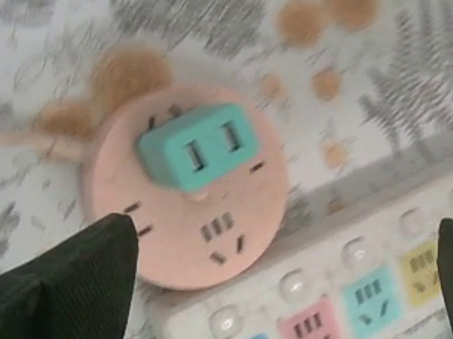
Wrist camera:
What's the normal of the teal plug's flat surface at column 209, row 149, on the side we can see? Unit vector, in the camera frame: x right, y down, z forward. [0.39, 0.08, -0.92]
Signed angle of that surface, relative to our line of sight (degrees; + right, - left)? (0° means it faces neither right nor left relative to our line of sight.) 22
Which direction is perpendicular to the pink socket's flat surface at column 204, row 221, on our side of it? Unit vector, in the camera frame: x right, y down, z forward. [0.38, 0.03, -0.92]
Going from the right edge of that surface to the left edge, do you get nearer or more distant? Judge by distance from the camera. Nearer.
